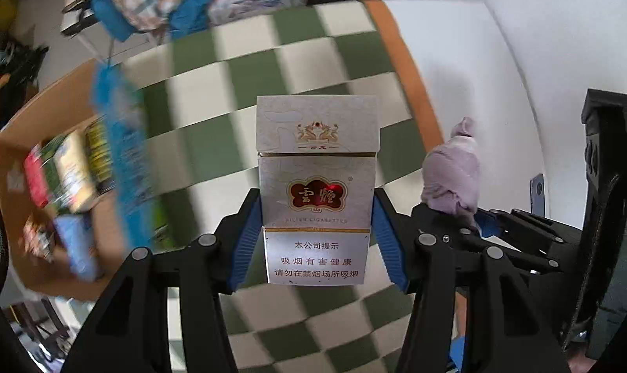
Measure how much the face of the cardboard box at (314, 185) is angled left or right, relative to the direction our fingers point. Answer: 2° left.
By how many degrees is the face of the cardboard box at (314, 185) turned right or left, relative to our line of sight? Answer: 2° left.
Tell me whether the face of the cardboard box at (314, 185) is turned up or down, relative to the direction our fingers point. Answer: Up.
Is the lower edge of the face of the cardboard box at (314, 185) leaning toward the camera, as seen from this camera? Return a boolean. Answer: False
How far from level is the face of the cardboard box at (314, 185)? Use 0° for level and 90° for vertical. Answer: 19°.
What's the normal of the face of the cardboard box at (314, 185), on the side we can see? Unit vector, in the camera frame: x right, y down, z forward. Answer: [-0.04, 0.32, -0.95]
